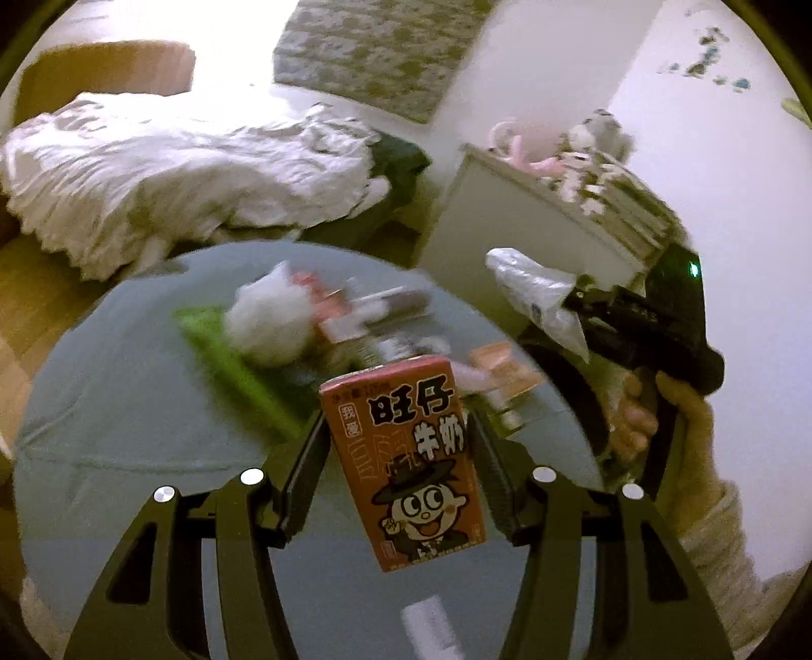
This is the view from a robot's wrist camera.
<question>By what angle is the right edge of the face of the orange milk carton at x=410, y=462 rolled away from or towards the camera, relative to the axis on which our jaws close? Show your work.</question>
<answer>Normal (right, down, forward): [0.16, -0.14, -0.98]
Line between the fingertips: [1.00, 0.01, 0.04]
Result: 7° away</answer>
